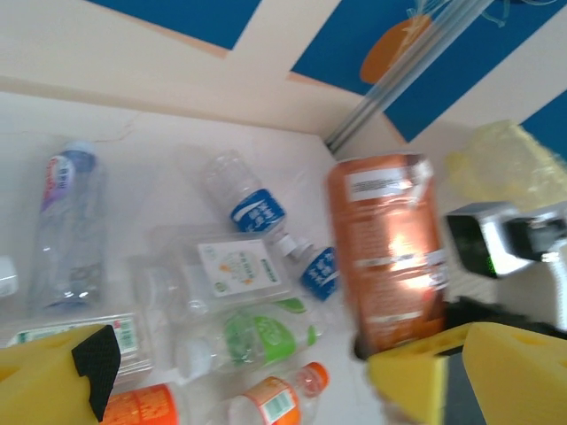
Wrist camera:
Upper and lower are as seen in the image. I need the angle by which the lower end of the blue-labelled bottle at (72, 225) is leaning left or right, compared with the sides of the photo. 4 degrees left
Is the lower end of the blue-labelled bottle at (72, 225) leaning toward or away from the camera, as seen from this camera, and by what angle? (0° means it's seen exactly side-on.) 30 degrees toward the camera
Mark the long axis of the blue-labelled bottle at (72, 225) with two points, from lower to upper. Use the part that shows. (66, 311) and (77, 140)
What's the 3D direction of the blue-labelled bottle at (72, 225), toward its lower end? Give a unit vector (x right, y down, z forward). [0.22, 0.86, -0.46]
